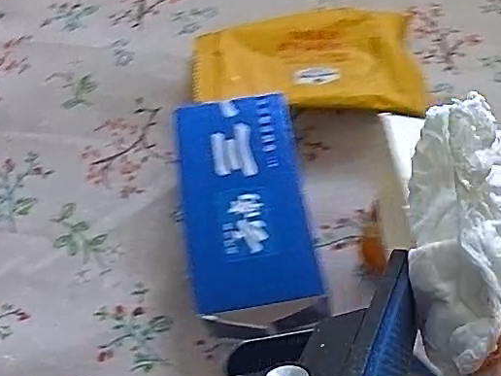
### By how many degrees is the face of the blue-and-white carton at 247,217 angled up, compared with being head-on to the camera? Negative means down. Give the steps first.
Normal (right, down, forward): [-0.01, -0.49, -0.87]
Result: 27

